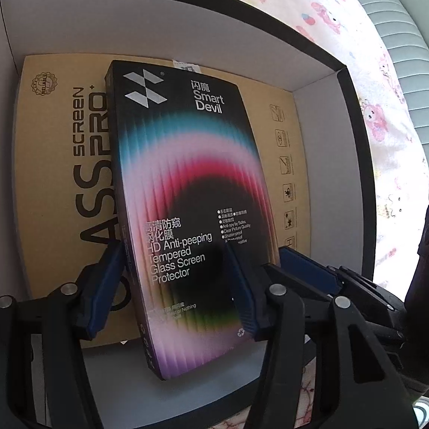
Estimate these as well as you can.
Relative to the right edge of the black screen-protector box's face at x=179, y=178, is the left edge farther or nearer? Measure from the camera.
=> nearer
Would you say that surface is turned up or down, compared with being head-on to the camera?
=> up
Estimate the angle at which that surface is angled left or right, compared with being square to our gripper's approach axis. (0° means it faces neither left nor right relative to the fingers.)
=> right by 26 degrees
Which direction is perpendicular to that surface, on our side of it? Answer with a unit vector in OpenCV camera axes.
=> x=0.56, y=-0.11, z=-0.82
